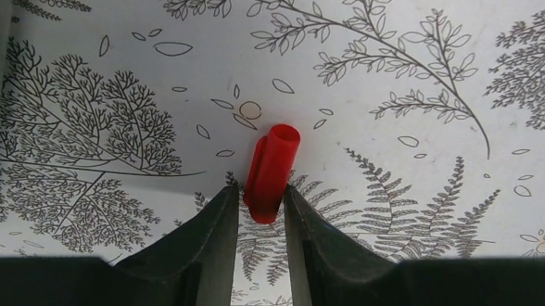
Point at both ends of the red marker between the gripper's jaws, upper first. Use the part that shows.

column 282, row 123 and column 257, row 222

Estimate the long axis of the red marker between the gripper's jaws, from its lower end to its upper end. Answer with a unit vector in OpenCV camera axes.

[0.19, -0.76, -0.62]

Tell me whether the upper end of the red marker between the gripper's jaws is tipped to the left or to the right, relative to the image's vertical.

right

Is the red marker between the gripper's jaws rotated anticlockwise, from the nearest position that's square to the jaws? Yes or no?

no

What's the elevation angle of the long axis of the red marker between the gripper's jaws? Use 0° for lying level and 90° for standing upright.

1°

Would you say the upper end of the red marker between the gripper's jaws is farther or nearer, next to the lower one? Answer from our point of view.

nearer

